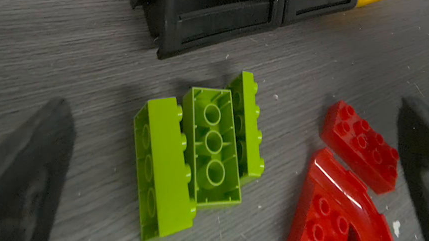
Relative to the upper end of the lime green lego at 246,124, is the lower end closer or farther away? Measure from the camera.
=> closer
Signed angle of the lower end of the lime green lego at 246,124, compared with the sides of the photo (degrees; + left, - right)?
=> -6
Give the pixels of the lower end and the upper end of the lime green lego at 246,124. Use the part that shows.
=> 252,183 and 241,72
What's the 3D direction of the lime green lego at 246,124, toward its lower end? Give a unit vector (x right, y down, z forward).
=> [0.06, 0.96, -0.27]
